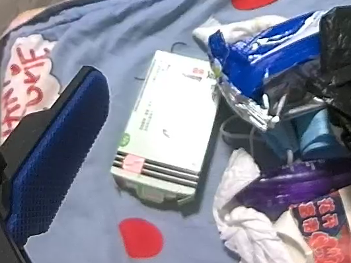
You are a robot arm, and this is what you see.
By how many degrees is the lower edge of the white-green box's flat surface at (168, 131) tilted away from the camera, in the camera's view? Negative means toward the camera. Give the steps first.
Normal (right, down, forward): (-0.14, -0.41, -0.90)
Result: -24
